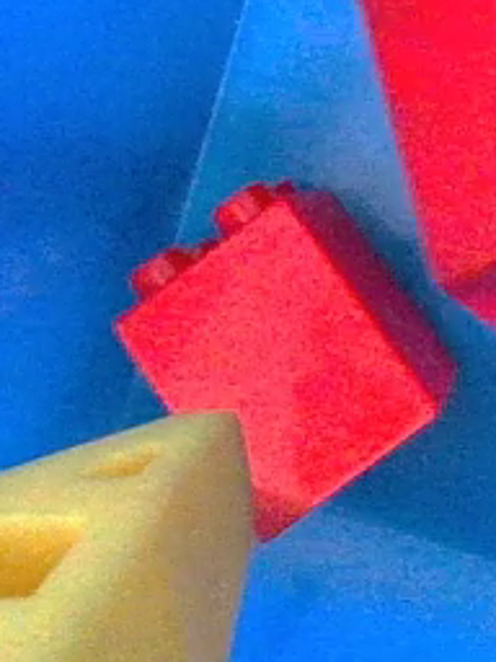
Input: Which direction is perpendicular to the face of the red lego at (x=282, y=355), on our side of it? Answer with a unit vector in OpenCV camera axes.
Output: x=-0.29, y=0.10, z=-0.95
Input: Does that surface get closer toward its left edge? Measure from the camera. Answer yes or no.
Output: No
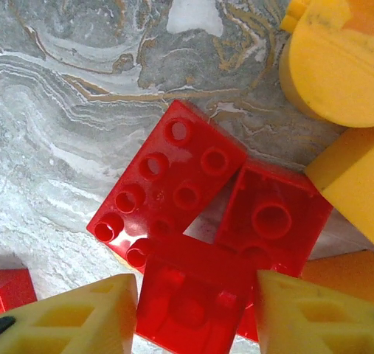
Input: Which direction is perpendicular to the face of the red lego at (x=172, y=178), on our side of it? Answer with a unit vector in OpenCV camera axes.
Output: x=-0.20, y=0.23, z=-0.95
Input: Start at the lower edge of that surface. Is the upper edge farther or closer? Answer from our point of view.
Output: Closer
